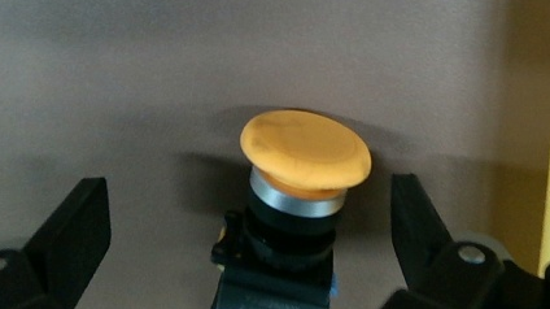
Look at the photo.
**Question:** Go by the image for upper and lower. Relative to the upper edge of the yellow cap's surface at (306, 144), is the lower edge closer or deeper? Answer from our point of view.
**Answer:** Closer

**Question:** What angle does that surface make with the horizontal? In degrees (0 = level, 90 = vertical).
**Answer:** 81°

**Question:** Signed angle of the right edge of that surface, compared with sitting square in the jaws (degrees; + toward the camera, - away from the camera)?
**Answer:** -8

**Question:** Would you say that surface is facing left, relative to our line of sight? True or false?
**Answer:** False

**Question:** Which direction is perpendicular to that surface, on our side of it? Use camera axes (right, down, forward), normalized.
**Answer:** [0.12, -0.83, -0.55]

